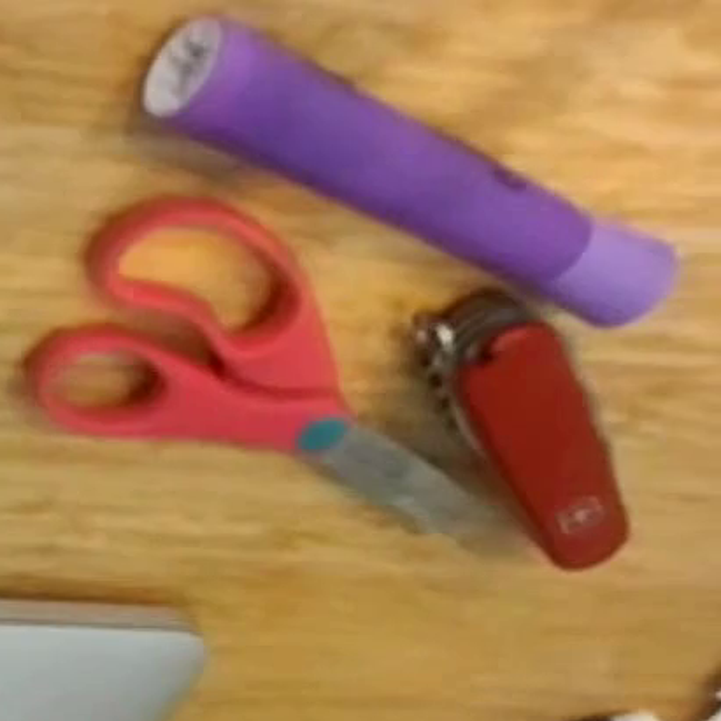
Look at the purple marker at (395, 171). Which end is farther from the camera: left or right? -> the right end
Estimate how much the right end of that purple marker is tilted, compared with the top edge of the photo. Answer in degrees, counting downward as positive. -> 27
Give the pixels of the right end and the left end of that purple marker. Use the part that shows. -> (660, 303) and (158, 52)
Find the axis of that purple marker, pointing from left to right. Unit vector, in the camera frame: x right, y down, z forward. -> x=0.63, y=0.33, z=0.71
